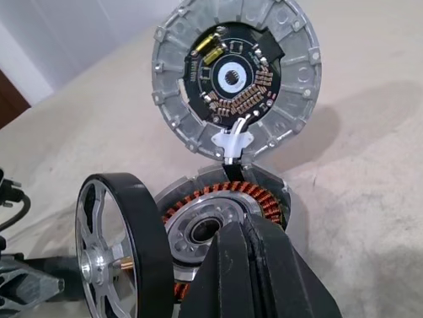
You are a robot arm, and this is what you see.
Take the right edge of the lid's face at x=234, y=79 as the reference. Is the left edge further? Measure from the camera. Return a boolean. True
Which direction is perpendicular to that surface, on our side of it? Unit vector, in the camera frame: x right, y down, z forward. x=-0.33, y=0.31, z=-0.89
